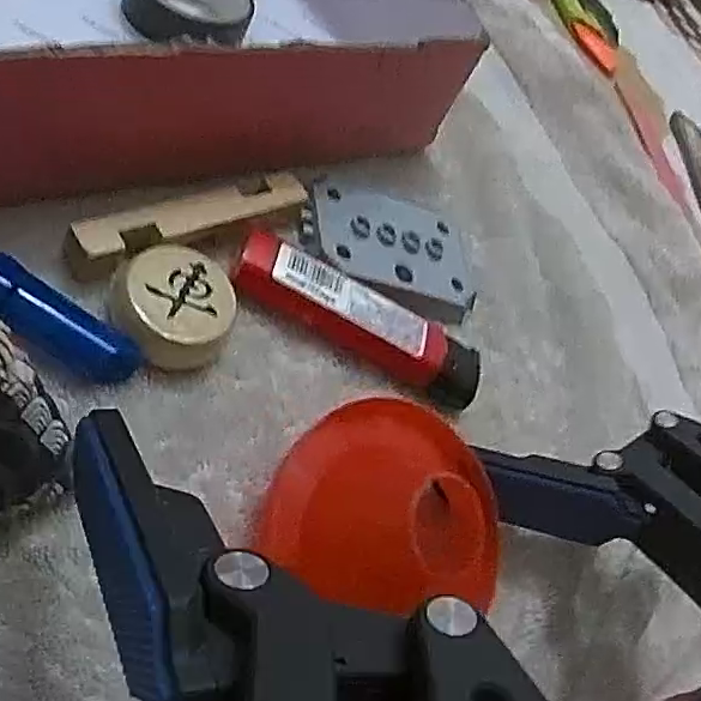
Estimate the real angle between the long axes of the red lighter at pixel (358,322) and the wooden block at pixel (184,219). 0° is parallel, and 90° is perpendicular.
51°

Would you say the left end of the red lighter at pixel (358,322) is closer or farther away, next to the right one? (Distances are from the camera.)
Closer

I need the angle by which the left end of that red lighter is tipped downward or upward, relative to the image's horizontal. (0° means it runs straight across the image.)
30° up

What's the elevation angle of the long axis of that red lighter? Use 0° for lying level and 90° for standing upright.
0°

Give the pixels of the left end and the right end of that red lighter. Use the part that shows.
(236,255) and (477,392)

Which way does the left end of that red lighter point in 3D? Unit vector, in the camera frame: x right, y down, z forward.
(-0.84, -0.46, -0.29)

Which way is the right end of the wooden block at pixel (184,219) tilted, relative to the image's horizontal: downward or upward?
Up

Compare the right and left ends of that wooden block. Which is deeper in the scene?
Right

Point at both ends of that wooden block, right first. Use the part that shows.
(306,186) and (62,252)

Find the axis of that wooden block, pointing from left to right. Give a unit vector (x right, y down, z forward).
(0.68, -0.30, 0.67)

